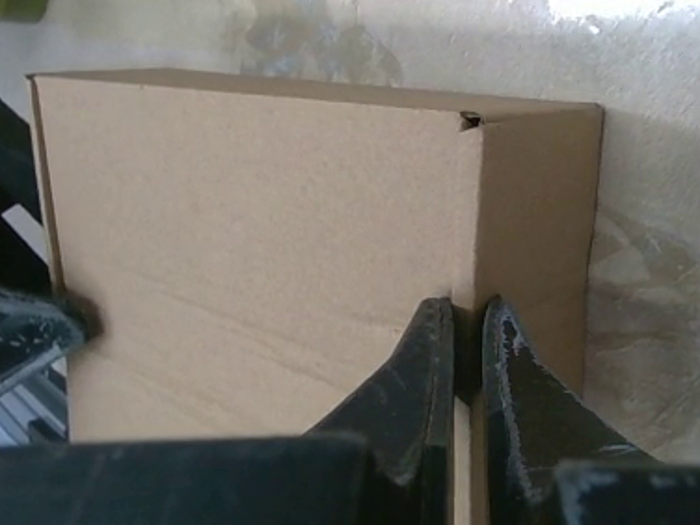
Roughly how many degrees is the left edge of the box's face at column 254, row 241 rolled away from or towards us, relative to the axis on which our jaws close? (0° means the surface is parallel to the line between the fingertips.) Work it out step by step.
Normal (right, down, forward): x=-0.73, y=0.21, z=-0.65
Line between the fingertips: x=0.98, y=0.00, z=-0.17
Result: 37° away from us.
